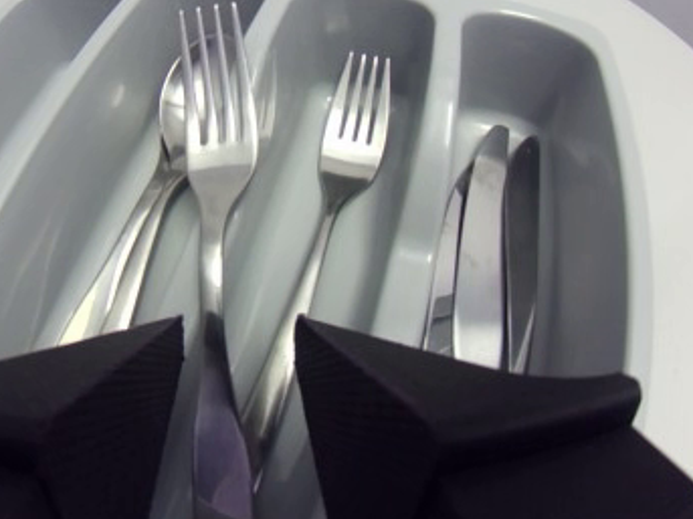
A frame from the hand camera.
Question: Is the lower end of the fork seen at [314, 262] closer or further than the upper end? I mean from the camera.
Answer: Closer.

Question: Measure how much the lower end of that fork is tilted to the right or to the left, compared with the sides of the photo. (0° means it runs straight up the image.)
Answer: To the left by 18°.

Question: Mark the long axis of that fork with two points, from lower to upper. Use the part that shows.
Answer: [241, 466] and [375, 54]

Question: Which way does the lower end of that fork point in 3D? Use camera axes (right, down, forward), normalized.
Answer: (-0.25, 0.89, -0.39)

